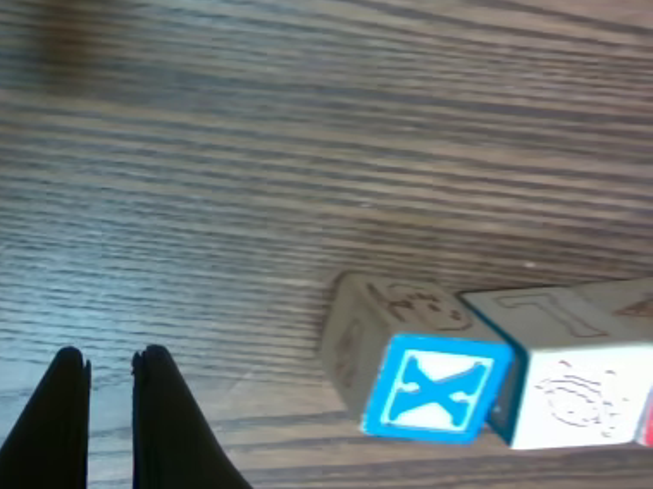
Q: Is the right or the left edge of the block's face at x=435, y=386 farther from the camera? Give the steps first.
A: Normal (right, down, forward): x=0.35, y=0.39, z=-0.85
Result: The right edge.
